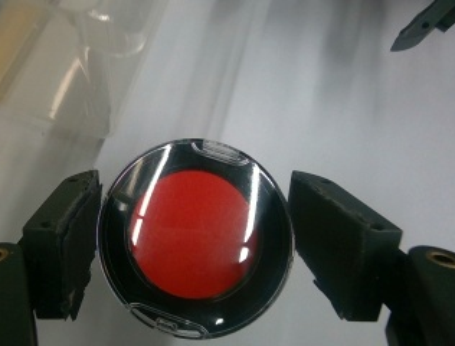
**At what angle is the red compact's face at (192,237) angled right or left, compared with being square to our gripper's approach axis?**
1 degree right

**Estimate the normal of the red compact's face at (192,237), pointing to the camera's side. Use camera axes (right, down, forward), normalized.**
[0.19, -0.28, -0.94]

